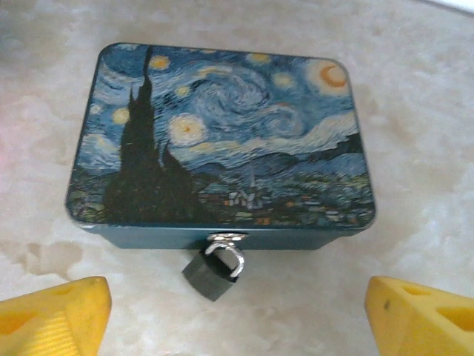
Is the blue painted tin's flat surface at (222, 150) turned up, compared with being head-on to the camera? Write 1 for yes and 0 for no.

1

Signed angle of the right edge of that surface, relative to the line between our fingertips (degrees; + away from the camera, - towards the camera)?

6

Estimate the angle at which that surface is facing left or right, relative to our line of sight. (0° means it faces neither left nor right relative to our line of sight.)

right by 4 degrees

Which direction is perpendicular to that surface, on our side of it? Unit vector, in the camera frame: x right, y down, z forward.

[0.11, -0.40, -0.91]

